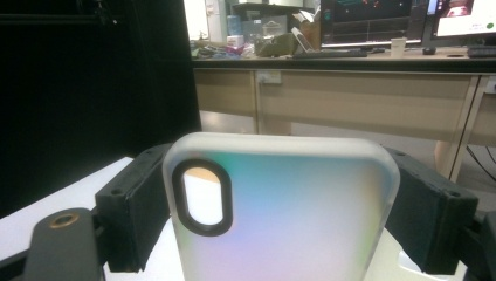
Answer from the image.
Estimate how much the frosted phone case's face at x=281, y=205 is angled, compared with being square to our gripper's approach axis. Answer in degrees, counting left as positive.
4
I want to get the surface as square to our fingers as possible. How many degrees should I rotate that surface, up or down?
turn it up by 5 deg
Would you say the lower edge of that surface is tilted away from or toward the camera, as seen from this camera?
away
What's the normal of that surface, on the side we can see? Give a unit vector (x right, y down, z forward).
x=-0.07, y=0.39, z=-0.92
